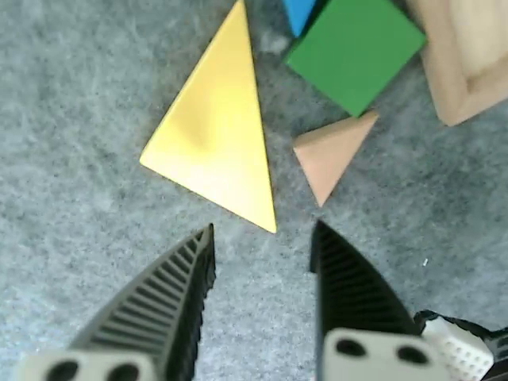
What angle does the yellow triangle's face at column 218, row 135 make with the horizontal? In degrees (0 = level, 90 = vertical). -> 1 degree
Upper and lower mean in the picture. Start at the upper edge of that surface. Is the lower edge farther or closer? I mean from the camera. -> Farther
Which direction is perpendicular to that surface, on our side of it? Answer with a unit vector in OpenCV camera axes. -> x=0.14, y=0.50, z=-0.86
